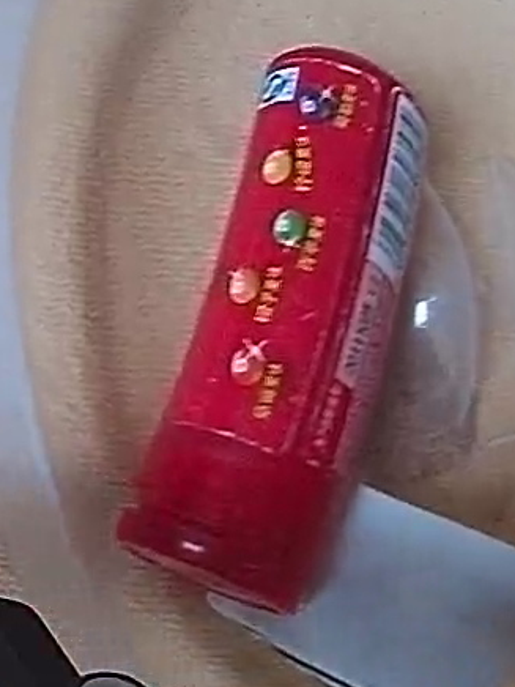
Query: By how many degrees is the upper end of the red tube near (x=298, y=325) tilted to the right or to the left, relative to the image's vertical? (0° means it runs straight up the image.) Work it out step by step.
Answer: Ends: upper (x=365, y=56); lower (x=196, y=583)
Result: 18° right
